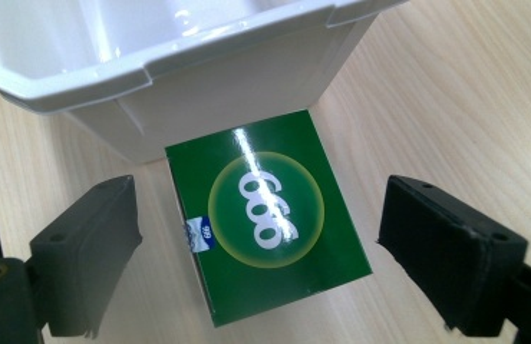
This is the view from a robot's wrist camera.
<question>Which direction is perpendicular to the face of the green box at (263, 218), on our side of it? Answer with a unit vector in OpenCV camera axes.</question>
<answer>(0.13, -0.25, -0.96)</answer>
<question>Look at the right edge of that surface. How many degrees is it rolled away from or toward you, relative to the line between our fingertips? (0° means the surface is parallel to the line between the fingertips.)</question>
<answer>1° away from me</answer>
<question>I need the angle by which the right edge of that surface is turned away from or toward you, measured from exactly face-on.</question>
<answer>7° away from me</answer>
